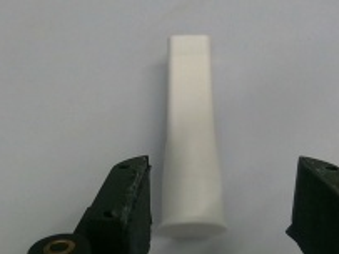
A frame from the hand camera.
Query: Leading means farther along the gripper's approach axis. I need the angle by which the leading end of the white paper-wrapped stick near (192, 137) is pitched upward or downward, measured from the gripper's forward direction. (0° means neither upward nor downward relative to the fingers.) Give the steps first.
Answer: Ends: upper (190, 35); lower (193, 236)
Axis, lower to upper (right, down, forward): (0.01, -0.87, 0.49)
Fingers: (0.06, -0.23, 0.97)
Result: 47° up
